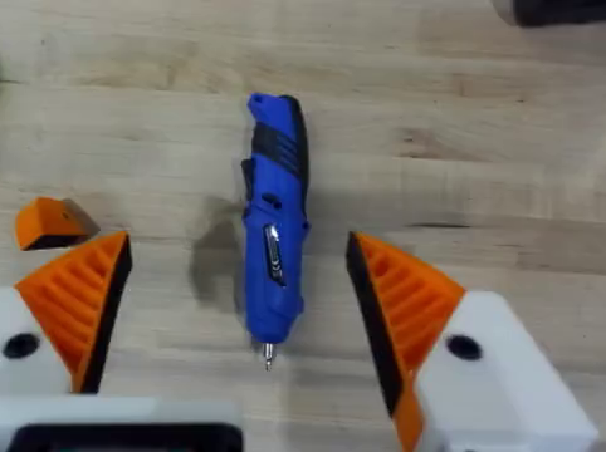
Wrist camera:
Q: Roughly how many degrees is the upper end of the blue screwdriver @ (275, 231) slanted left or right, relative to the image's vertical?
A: Right by 3 degrees
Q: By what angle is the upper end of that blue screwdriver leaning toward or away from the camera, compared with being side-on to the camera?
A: Away from the camera by 3 degrees
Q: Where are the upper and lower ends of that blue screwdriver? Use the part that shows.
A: (283, 93) and (268, 369)
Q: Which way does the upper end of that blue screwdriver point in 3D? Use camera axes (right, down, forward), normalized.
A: (0.05, -1.00, 0.06)
